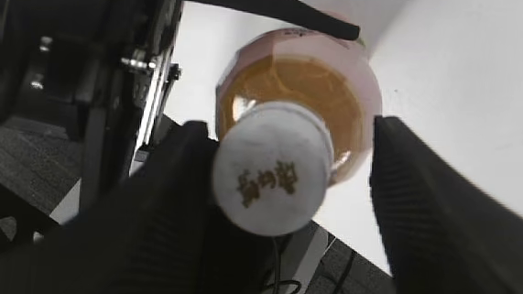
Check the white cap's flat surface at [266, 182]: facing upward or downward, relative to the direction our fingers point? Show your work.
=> Normal (right, down, forward): (-0.15, 0.33, -0.93)
Fingers: (0.04, -0.58, 0.81)
Result: Up
